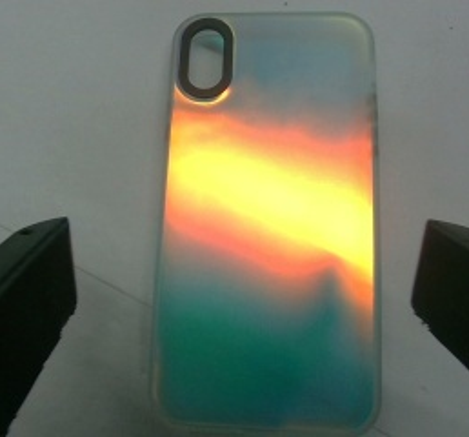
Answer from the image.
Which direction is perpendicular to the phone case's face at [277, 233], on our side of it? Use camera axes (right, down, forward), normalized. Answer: [0.02, -0.19, -0.98]
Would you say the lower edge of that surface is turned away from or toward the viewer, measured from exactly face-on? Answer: Toward the viewer
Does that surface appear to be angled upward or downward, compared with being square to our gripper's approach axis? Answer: Upward
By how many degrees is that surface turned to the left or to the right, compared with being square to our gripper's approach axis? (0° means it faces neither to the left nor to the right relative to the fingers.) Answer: 4° to the left
